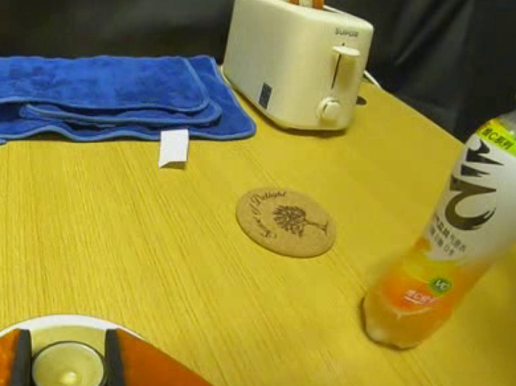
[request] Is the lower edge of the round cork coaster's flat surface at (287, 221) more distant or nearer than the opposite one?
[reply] nearer
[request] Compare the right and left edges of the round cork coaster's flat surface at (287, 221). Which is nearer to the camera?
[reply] left
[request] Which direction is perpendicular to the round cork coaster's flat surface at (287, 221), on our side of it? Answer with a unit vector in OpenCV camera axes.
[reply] [0.26, -0.78, -0.57]
